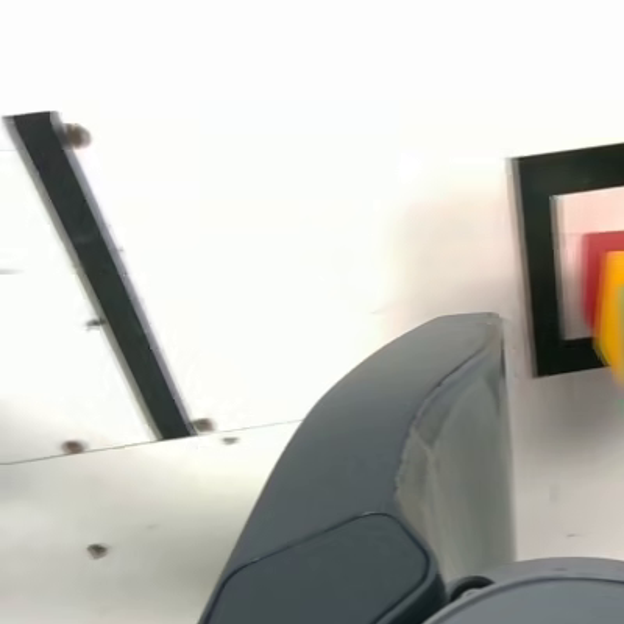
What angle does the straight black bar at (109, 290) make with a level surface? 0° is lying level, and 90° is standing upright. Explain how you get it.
Ends: upper (28, 113); lower (177, 440)
Axis, lower to upper (right, down, forward): (-0.24, -0.91, -0.33)
Up: (-0.15, 0.37, -0.92)
Result: 0°
